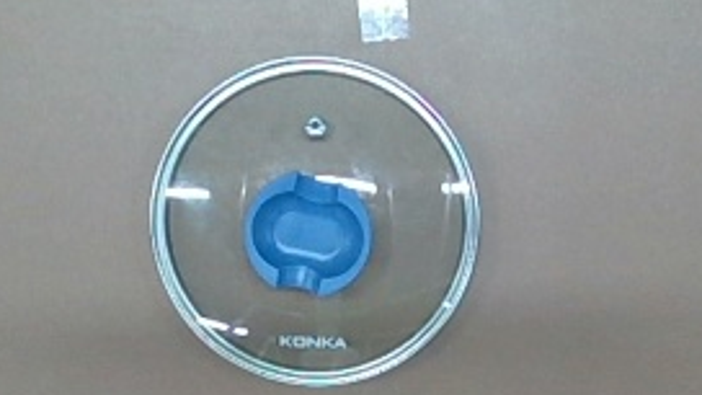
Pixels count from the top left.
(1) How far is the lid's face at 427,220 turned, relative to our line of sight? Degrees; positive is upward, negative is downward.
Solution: -6
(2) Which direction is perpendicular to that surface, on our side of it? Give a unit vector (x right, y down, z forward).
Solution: (-0.02, 0.08, -1.00)
